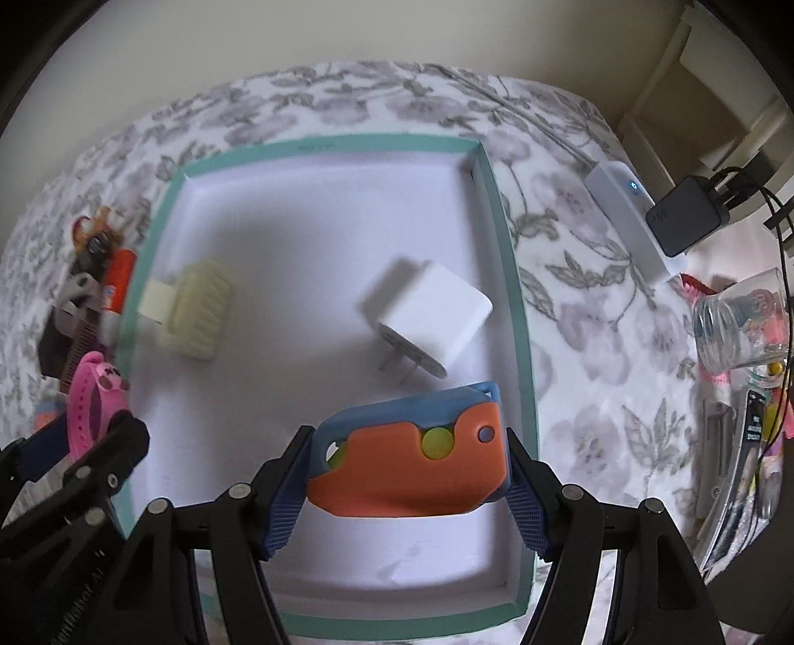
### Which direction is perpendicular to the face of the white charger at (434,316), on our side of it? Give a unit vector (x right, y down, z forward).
[0.07, -0.32, -0.95]

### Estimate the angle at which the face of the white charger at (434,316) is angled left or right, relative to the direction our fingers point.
Right by 5 degrees.

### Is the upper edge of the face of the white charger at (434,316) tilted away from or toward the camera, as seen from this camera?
Away.

